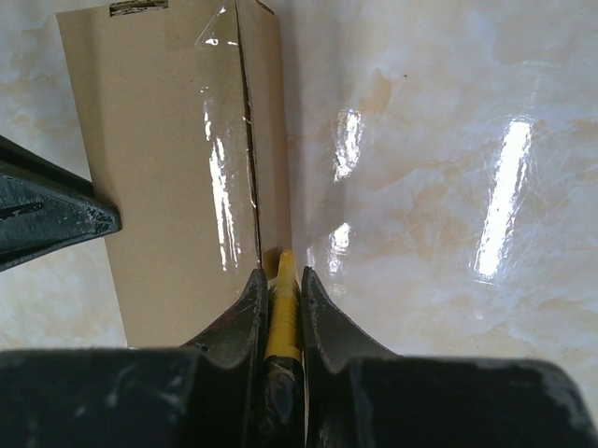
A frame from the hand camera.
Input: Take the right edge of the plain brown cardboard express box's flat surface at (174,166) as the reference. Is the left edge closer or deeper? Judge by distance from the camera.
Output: deeper
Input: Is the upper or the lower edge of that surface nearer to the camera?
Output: upper
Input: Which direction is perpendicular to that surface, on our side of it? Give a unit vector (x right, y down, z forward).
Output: (-0.28, 0.30, -0.91)
